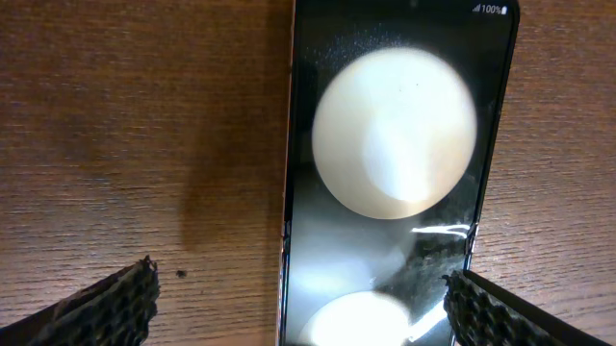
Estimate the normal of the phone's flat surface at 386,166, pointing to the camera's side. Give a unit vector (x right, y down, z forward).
(0.12, 0.21, -0.97)
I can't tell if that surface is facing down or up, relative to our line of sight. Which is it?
Down
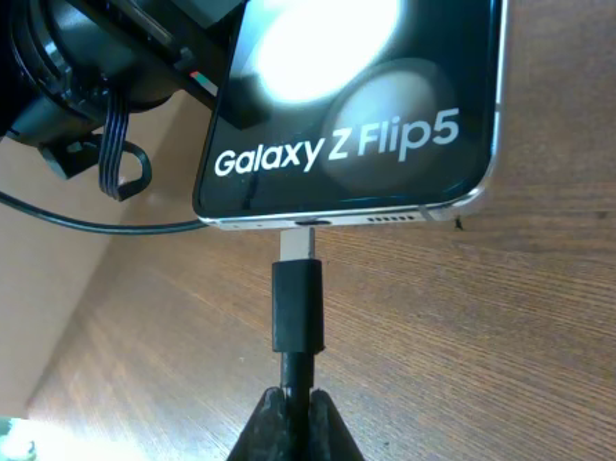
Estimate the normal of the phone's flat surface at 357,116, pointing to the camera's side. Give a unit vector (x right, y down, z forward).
(-0.53, -0.34, -0.78)
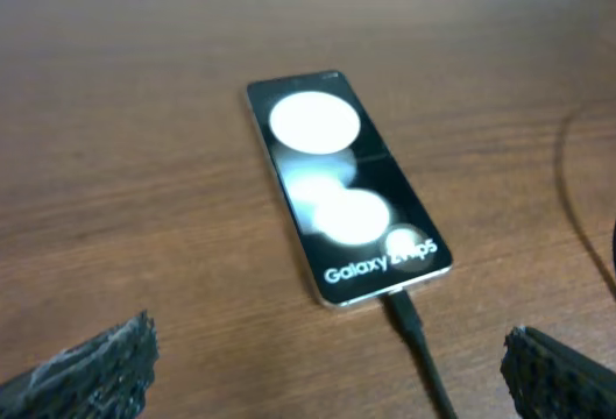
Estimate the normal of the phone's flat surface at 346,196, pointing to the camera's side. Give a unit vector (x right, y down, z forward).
(0.02, -0.57, -0.82)
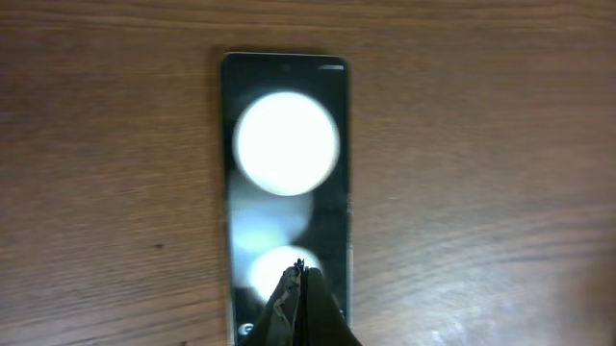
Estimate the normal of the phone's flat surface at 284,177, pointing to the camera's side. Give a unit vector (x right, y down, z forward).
(0.23, 0.09, -0.97)
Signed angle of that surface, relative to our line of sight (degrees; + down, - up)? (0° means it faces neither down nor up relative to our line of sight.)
6
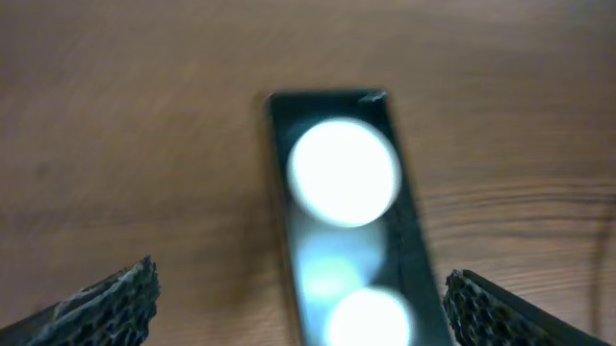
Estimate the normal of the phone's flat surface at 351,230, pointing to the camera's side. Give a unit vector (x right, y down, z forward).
(0.19, -0.30, -0.94)
